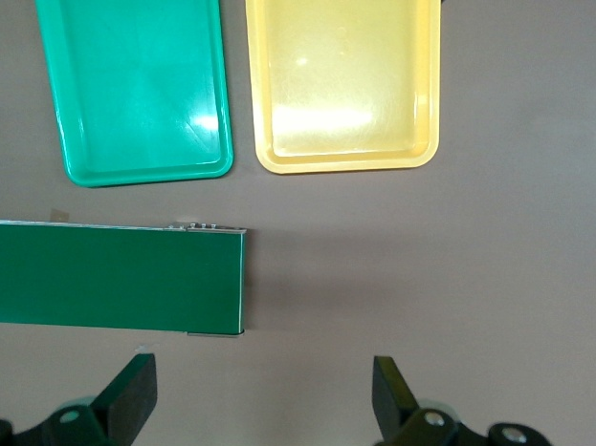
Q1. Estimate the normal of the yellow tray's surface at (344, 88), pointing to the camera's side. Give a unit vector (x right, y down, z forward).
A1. [0.00, 0.16, -0.99]

